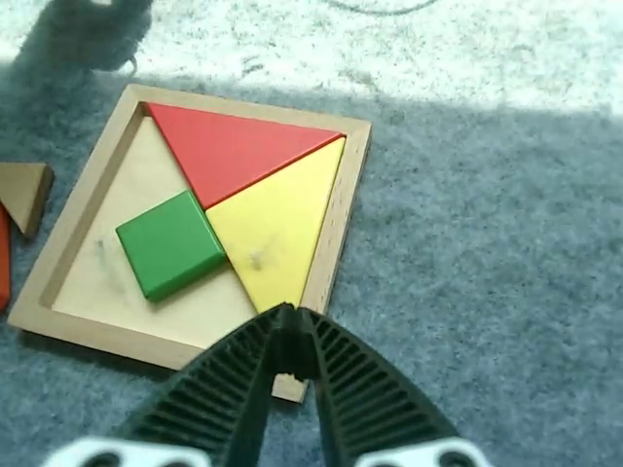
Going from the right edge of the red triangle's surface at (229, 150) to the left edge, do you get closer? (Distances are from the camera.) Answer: Nope.
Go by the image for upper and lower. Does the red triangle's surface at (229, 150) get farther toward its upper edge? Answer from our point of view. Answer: Yep.
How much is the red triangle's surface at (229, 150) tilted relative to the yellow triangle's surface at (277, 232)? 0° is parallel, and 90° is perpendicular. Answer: 2°.
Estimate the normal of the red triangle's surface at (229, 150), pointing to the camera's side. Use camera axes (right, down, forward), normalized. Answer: (-0.11, -0.42, -0.90)
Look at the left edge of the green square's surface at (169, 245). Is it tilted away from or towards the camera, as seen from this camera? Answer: Away.
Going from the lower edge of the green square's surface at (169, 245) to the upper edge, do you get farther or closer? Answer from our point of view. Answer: Farther.
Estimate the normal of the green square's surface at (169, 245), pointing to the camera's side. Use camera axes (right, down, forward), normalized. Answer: (-0.11, -0.39, -0.91)
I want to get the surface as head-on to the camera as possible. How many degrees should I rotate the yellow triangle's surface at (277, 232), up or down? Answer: Turn it 24° down.
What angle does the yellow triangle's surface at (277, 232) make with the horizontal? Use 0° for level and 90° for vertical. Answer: 1°.
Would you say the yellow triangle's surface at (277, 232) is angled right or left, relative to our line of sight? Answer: Left.
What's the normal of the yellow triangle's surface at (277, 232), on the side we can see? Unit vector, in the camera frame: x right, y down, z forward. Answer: (-0.10, -0.40, -0.91)
